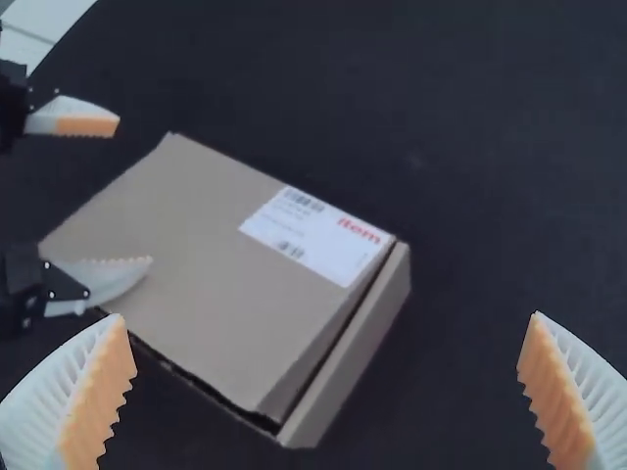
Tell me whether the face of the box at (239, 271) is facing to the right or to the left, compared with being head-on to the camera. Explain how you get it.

Normal (right, down, forward): [-0.19, -0.41, -0.89]
Result: left

